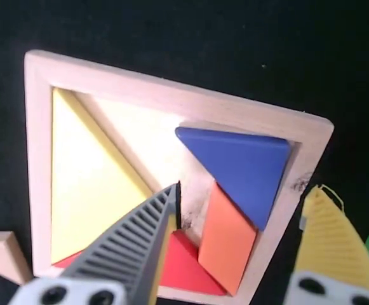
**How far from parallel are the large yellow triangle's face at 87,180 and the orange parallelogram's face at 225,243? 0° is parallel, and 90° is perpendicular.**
2°

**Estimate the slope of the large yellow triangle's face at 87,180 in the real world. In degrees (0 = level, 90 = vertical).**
2°

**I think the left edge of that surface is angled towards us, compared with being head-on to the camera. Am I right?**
no

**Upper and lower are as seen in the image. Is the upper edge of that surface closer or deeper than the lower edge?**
closer

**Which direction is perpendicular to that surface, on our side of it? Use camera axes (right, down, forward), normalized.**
(-0.08, 0.42, -0.90)

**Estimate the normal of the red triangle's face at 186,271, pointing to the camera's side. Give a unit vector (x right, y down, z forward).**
(-0.08, 0.42, -0.90)

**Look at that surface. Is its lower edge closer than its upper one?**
no

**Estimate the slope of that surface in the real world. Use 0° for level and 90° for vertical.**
2°

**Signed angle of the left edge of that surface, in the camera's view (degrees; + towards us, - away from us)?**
-6

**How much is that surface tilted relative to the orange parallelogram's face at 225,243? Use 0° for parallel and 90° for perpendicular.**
3°

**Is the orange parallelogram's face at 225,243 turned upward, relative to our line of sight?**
no

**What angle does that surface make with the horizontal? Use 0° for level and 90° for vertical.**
1°

